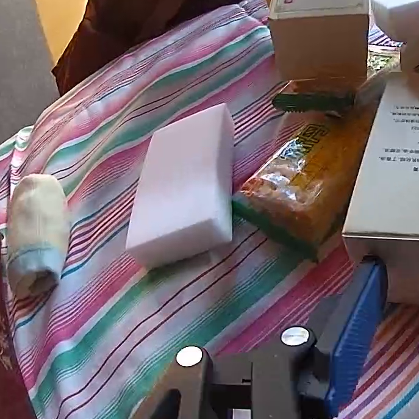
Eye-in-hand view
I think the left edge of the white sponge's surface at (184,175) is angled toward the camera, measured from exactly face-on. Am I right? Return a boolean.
False
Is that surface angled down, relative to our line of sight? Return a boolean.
False
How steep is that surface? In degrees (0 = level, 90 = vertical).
1 deg
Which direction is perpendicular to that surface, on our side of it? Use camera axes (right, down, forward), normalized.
[-0.43, -0.61, -0.66]
